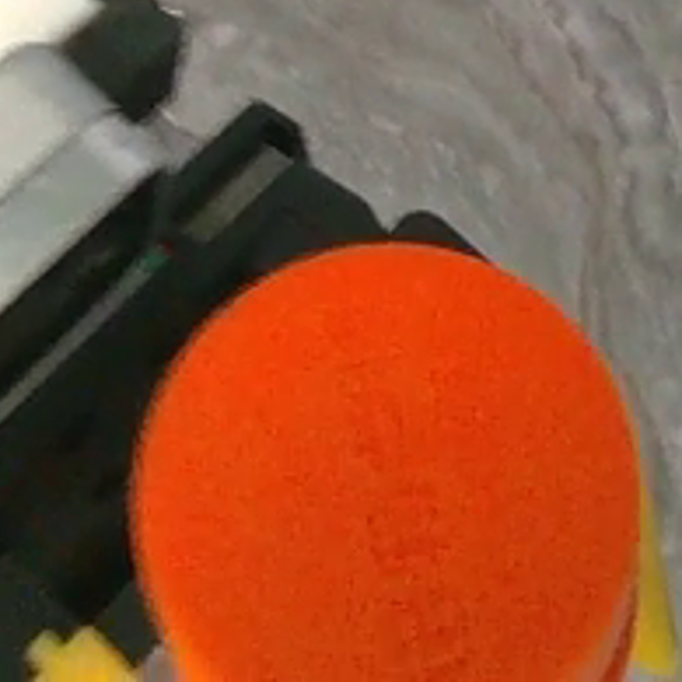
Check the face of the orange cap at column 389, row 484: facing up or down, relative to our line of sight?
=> up
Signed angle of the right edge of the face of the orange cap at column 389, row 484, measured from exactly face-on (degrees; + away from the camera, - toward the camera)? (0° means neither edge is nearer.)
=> -2
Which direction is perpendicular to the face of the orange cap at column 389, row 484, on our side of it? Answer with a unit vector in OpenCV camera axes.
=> (-0.06, -0.42, -0.90)
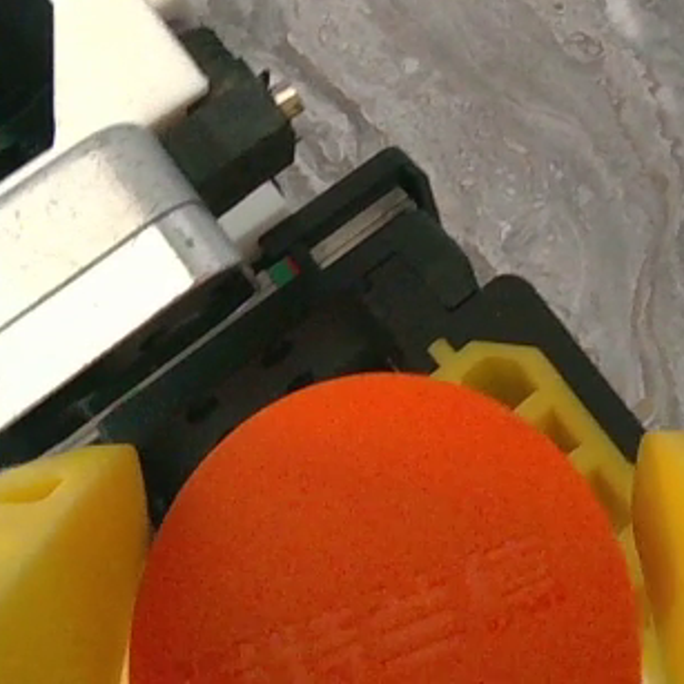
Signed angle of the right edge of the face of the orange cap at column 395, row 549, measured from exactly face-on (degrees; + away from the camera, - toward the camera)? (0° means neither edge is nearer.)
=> 0
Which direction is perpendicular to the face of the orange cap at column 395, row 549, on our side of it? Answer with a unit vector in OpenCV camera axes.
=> (-0.05, -0.34, -0.94)
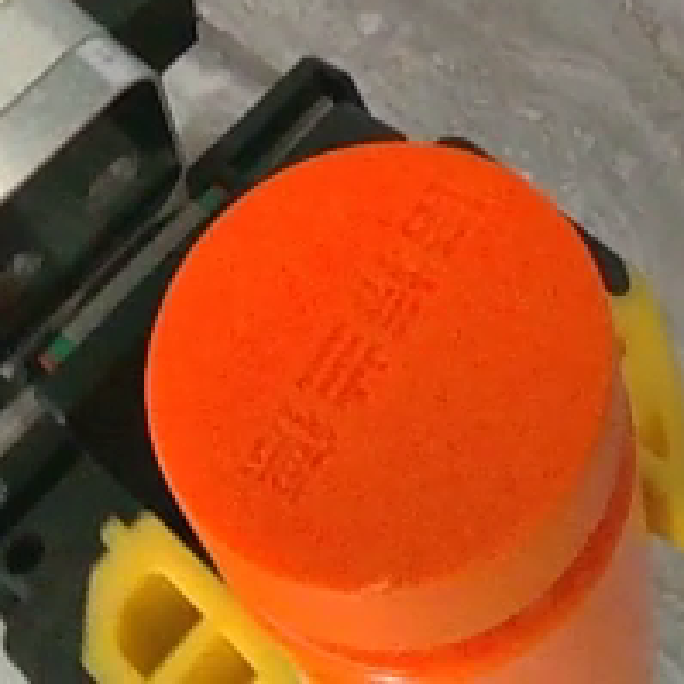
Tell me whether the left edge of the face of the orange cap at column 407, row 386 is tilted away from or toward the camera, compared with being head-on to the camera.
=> away
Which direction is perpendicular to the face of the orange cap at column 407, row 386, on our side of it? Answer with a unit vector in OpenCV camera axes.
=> (-0.17, -0.37, -0.91)
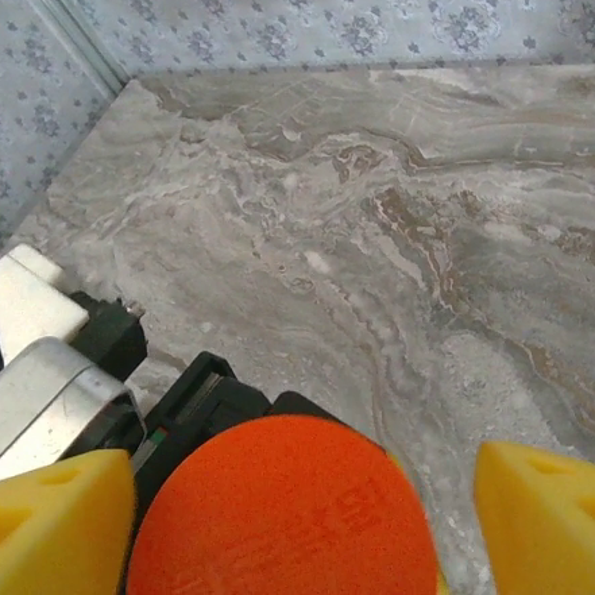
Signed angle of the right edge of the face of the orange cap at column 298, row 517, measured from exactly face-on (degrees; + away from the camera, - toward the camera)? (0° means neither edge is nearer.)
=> -4
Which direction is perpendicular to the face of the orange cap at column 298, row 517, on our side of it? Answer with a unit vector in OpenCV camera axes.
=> (-0.06, -0.58, -0.81)
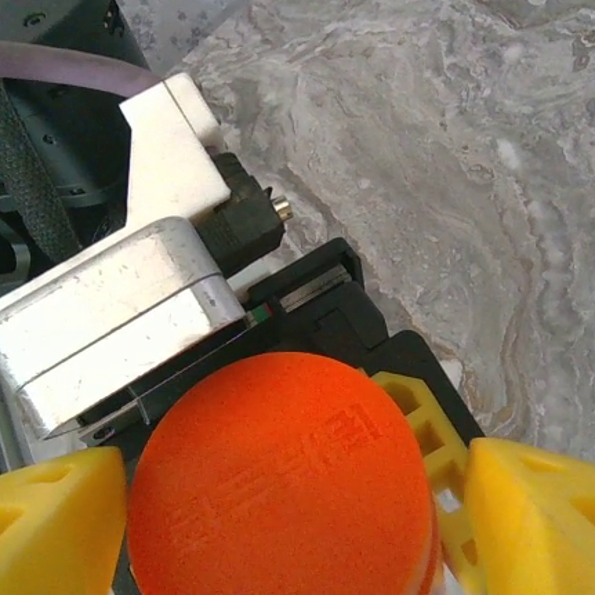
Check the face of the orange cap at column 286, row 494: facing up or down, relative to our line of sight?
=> up
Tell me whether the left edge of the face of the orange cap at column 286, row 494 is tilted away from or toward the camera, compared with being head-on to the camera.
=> away
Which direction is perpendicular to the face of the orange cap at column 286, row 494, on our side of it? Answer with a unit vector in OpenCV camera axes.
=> (-0.17, -0.52, -0.84)
